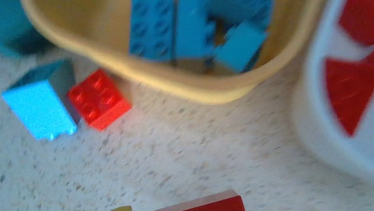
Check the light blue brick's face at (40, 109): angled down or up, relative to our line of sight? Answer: down
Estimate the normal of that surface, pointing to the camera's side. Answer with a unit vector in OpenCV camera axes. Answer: x=0.14, y=0.45, z=-0.88
